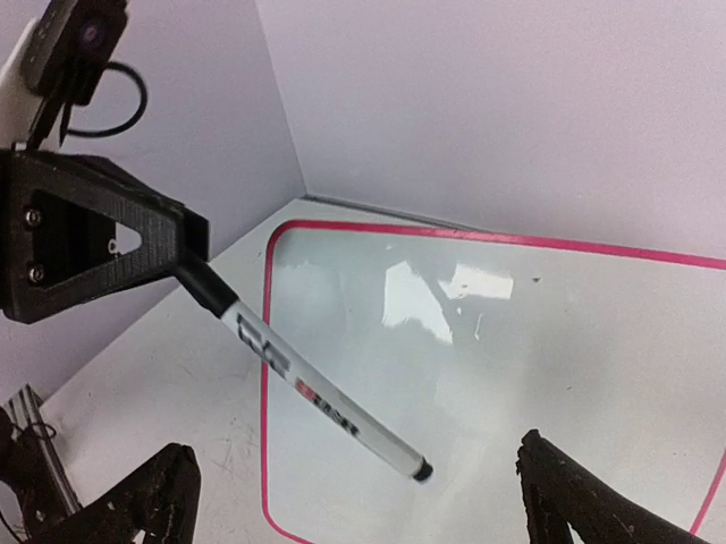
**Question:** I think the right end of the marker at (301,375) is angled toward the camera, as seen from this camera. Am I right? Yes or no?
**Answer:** no

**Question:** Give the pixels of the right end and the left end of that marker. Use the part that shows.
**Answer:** (428,477) and (182,263)

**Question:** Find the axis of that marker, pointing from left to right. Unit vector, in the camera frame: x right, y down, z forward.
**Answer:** [0.73, 0.68, 0.08]

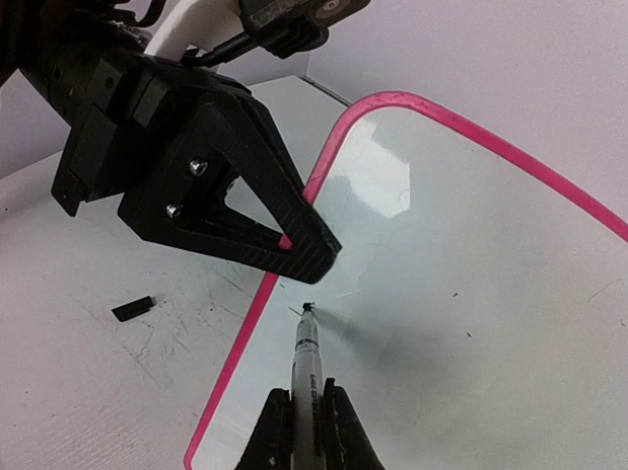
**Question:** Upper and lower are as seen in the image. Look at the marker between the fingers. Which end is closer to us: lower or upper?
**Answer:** lower

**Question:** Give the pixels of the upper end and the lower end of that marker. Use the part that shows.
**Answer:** (306,303) and (307,469)

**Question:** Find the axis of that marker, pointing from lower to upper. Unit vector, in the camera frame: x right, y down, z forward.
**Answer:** [-0.02, -0.25, 0.97]

